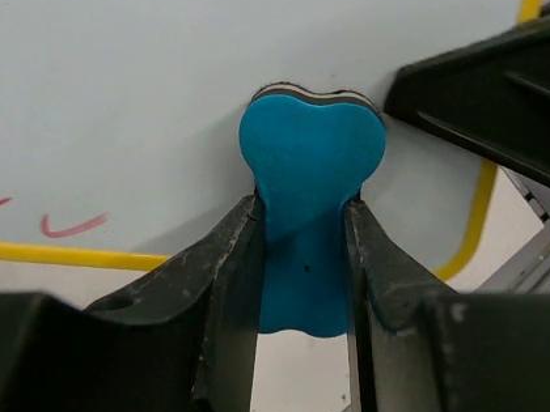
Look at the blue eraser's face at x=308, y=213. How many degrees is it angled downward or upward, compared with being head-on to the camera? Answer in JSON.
{"direction": "down", "degrees": 27}
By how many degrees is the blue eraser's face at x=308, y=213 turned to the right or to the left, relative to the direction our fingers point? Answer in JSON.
{"direction": "right", "degrees": 2}
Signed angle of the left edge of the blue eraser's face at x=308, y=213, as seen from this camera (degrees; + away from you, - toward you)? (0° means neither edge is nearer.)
0
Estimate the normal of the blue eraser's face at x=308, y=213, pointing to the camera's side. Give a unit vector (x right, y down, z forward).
x=-0.07, y=0.43, z=-0.90
